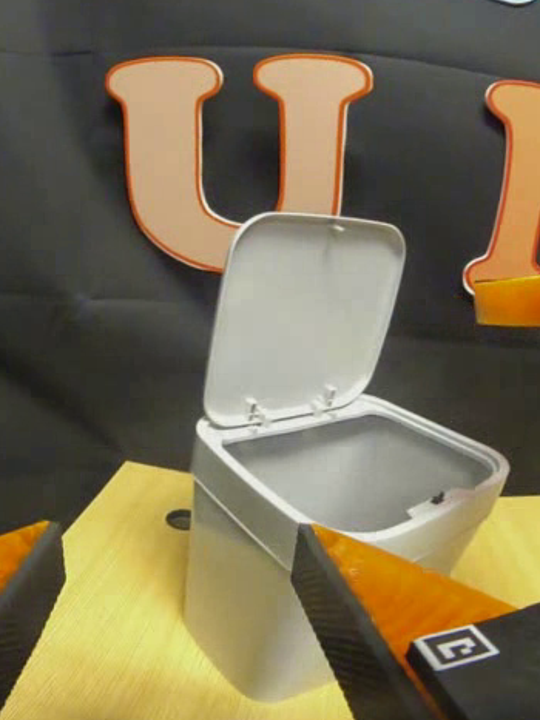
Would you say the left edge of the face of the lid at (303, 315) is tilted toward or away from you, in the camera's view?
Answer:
toward
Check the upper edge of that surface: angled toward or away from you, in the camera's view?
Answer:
toward
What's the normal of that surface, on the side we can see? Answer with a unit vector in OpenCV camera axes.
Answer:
[0.56, 0.41, -0.72]
